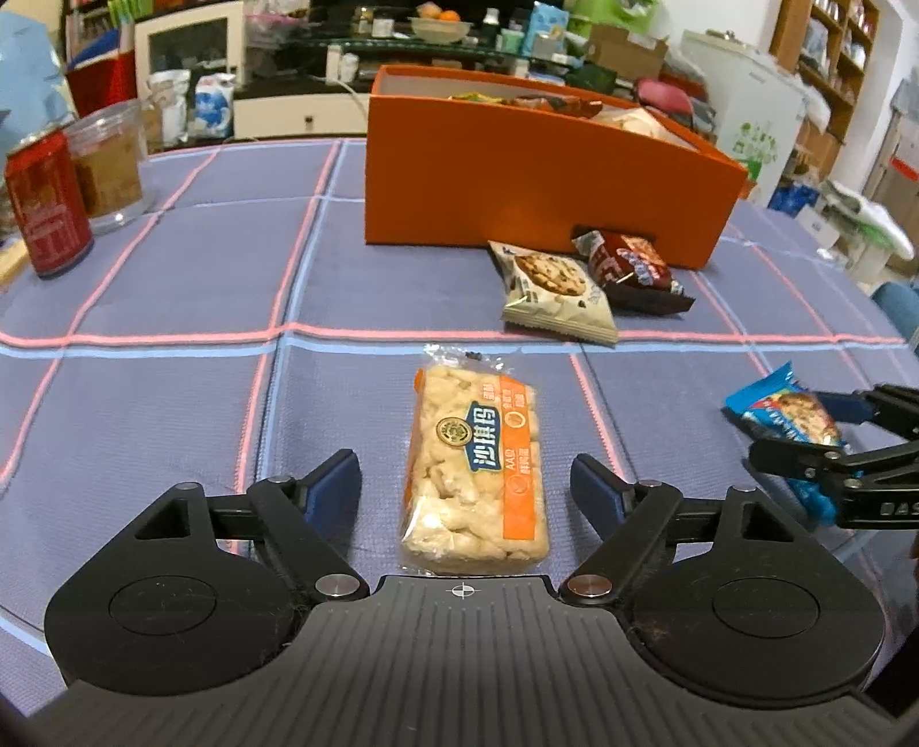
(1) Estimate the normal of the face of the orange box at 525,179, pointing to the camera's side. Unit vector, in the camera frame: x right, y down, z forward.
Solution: [0.12, 0.76, -0.64]
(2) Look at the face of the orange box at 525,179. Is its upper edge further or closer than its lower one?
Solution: Closer
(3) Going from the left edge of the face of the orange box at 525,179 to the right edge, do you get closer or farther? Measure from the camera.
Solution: Farther
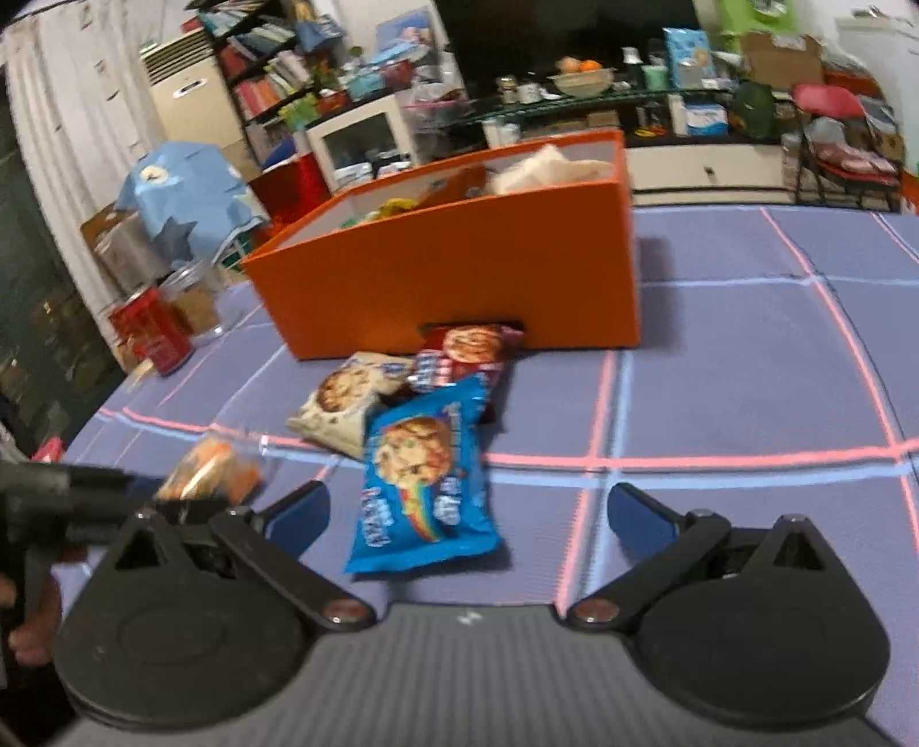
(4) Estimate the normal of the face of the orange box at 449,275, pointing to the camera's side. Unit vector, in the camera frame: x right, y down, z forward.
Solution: [-0.32, 0.67, -0.67]
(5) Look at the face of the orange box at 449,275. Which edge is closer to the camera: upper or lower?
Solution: Upper
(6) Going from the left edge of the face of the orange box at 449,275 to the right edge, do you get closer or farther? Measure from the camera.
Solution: Closer
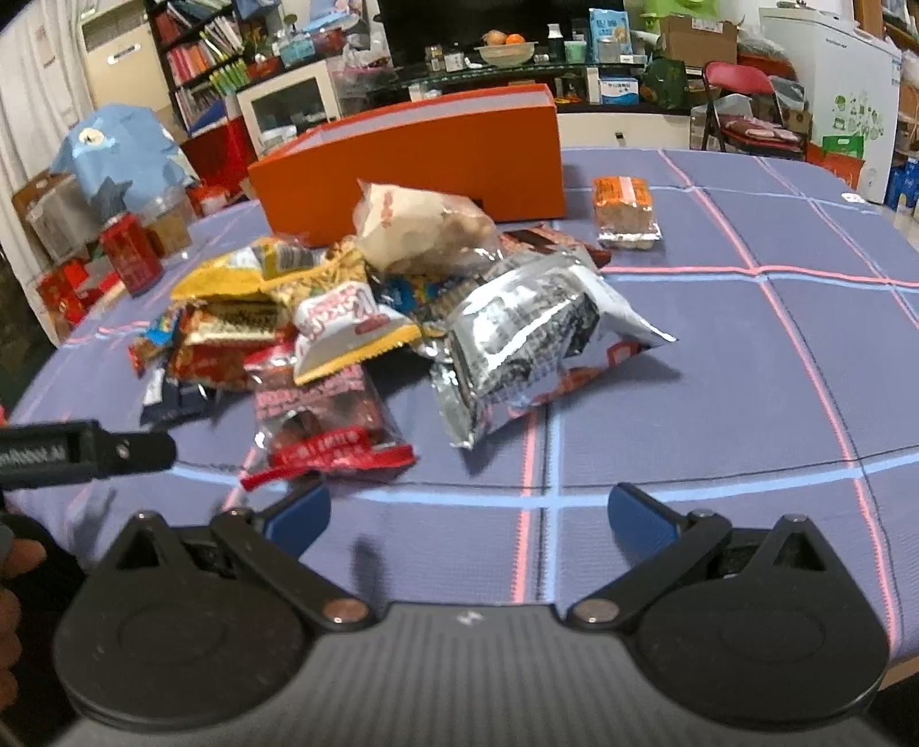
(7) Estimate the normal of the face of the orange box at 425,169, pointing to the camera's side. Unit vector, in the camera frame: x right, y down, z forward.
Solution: [-0.15, 0.71, -0.69]
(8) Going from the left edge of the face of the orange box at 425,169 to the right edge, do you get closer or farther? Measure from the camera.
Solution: Closer
